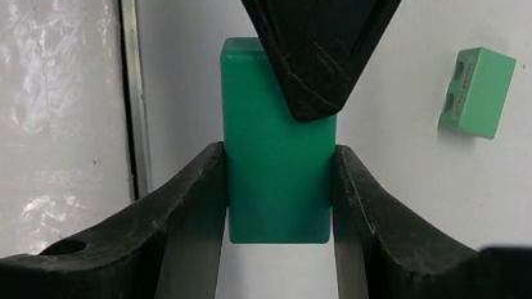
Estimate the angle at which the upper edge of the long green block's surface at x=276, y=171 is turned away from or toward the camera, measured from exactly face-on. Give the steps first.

Normal (right, down, forward): [-0.08, 0.40, -0.91]
Result: toward by 26 degrees

